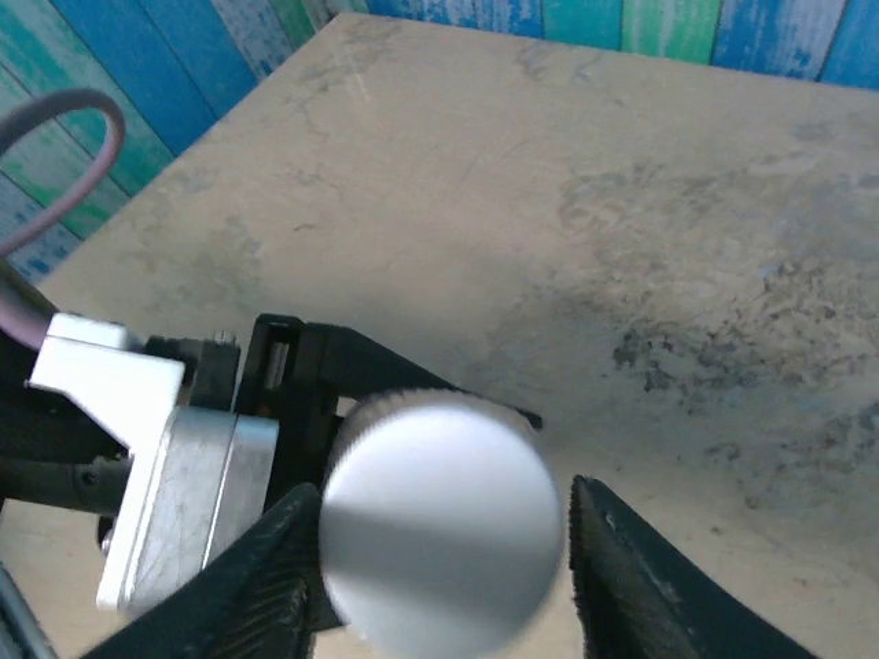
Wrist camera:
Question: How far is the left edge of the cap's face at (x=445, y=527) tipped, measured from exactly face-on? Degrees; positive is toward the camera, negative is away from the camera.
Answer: 4

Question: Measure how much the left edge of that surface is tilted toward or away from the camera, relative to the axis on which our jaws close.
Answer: 4° toward

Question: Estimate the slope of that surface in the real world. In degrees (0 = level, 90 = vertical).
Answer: 34°

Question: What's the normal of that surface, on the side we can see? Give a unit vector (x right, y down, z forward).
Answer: (0.05, -0.06, -1.00)

